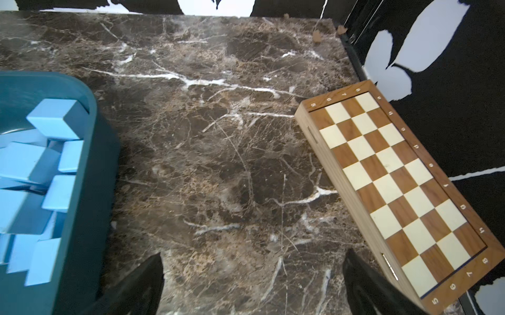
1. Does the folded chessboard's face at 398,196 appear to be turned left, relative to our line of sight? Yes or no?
No.
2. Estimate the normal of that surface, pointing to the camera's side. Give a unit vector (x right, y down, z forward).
x=0.11, y=-0.39, z=-0.92
